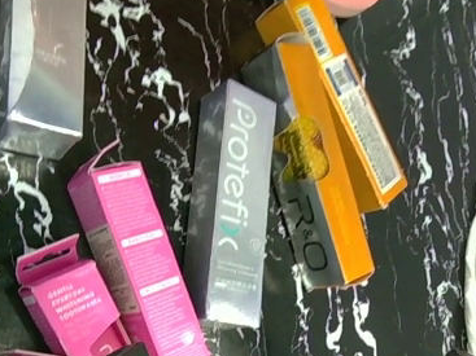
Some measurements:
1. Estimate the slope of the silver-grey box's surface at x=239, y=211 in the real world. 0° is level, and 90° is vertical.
1 degree.
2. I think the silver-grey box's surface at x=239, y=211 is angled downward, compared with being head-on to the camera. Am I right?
No.
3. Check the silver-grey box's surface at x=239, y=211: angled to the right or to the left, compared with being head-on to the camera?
To the right.
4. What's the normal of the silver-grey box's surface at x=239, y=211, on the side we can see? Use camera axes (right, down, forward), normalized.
[0.59, -0.26, -0.77]
